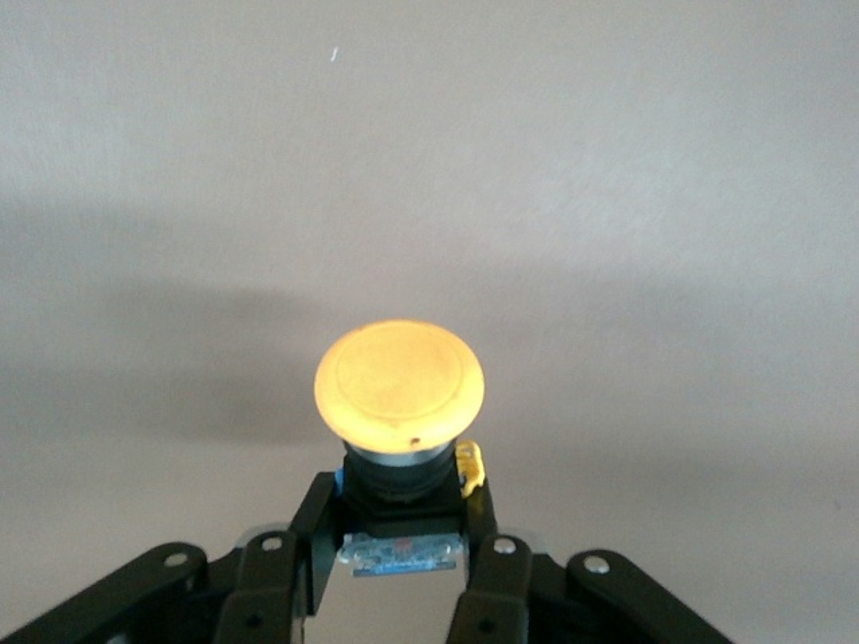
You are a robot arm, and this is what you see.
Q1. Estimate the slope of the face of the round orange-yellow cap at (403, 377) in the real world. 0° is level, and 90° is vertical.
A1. 52 degrees.

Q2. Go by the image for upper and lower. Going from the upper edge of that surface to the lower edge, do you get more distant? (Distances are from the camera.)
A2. Nope.

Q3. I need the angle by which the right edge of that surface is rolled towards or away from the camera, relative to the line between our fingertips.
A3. Away by 3 degrees.

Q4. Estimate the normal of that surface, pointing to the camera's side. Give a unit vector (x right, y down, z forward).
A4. (0.03, -0.65, -0.76)

